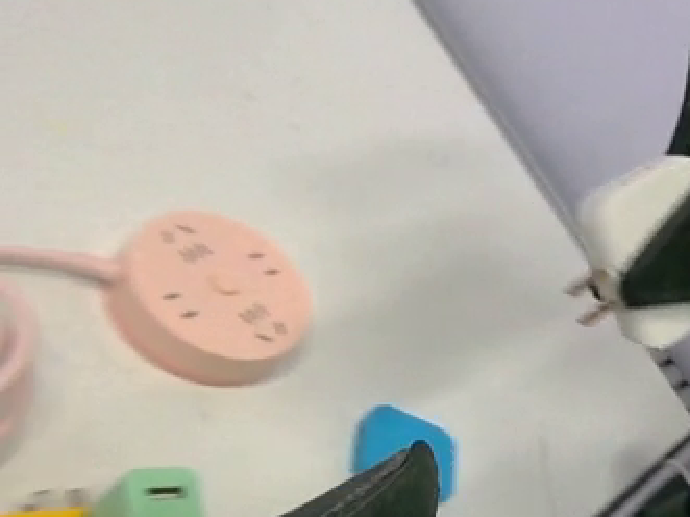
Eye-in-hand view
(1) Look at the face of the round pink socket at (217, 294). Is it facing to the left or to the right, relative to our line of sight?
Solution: right
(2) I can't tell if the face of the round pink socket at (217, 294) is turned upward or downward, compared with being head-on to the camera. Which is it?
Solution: up
